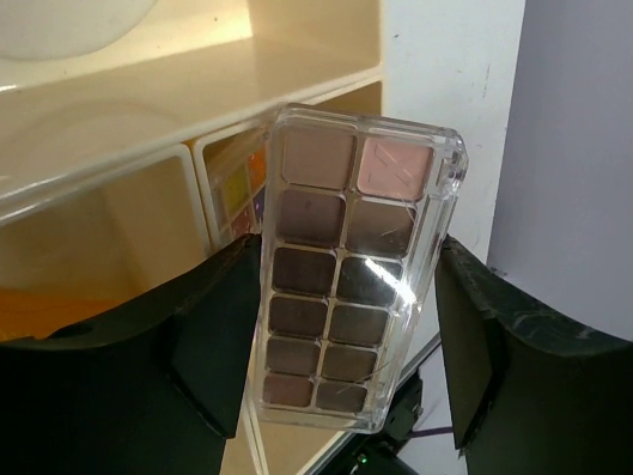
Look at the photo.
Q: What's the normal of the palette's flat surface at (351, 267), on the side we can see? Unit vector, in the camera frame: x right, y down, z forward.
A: (-0.07, 0.53, -0.84)
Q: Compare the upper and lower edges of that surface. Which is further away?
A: The lower edge.
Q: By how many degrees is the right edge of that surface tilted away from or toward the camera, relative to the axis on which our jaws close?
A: 1° away from the camera.
